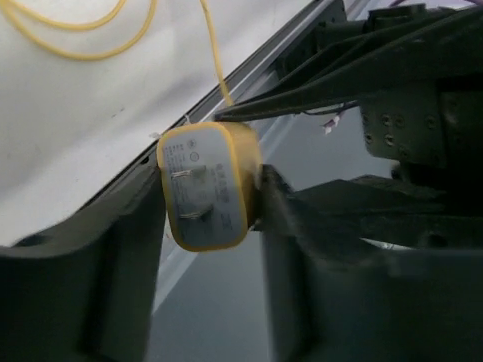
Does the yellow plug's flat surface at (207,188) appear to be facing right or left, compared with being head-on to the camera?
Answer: left
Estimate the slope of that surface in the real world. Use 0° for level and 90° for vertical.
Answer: 66°
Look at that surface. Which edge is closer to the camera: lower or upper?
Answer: the upper edge
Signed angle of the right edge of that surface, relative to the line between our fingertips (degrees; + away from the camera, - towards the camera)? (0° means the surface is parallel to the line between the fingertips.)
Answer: -12
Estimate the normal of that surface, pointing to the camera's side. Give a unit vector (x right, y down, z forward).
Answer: (-0.18, 0.15, -0.97)
